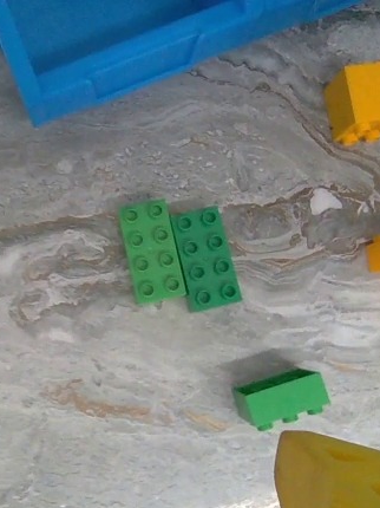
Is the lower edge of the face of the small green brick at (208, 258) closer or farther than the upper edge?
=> Closer
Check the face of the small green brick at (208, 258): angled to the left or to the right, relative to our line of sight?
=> Right
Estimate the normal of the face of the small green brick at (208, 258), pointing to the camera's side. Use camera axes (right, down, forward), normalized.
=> (0.14, -0.16, -0.98)
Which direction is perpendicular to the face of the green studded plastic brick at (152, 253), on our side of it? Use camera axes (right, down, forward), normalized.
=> (0.14, -0.13, -0.98)
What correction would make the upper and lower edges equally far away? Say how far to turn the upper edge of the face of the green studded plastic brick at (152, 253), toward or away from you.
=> Turn it toward me by 8°
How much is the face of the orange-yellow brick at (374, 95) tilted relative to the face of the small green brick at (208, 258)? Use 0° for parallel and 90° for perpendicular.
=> 2°
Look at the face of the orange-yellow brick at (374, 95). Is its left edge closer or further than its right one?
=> Closer
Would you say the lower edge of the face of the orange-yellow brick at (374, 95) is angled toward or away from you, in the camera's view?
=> Toward
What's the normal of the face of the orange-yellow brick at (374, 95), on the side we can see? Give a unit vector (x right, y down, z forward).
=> (0.11, -0.15, -0.98)
